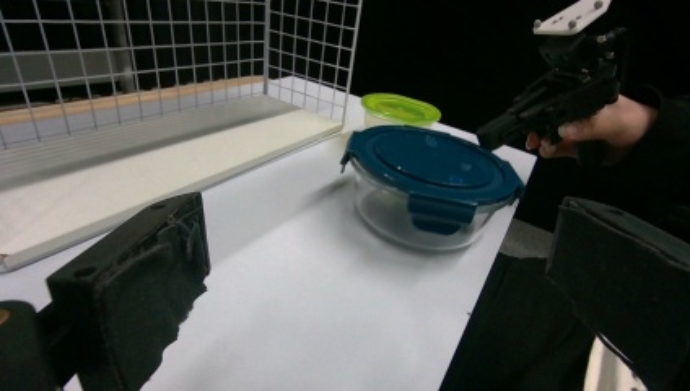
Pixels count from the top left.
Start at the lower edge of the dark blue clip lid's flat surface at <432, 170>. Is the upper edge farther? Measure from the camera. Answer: yes
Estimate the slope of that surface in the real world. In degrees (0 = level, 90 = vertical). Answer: 3°
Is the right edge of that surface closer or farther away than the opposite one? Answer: farther away
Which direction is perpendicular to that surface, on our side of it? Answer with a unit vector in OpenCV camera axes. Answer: [0.15, -0.82, -0.55]
